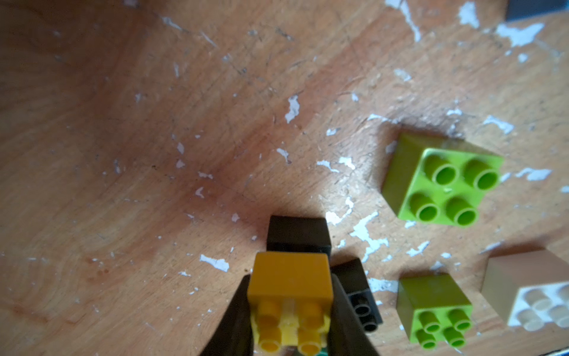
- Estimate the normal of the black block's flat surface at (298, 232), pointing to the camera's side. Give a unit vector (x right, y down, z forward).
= x=0.03, y=-0.83, z=-0.55
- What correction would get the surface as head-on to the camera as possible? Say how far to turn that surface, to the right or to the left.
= Turn it left by 6 deg
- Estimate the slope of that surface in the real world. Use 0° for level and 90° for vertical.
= 84 deg
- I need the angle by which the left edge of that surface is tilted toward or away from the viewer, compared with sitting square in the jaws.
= Toward by 3 deg
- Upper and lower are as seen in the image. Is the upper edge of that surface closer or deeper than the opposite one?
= Deeper
